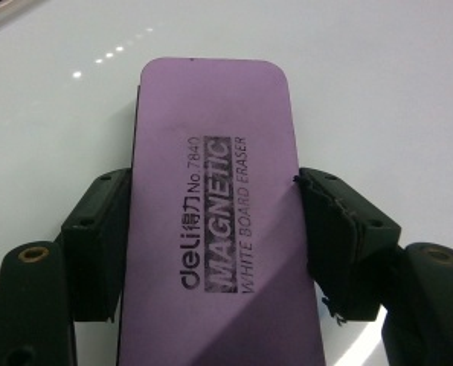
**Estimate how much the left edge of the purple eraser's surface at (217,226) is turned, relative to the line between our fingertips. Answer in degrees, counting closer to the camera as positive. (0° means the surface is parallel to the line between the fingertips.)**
2

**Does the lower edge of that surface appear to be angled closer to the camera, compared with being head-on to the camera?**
yes

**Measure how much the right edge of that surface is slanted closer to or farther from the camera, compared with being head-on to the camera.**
7 degrees farther from the camera

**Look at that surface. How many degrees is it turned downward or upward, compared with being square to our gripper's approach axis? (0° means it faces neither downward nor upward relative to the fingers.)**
39 degrees upward

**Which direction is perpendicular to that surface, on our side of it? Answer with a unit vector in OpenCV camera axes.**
(0.15, -0.37, -0.92)

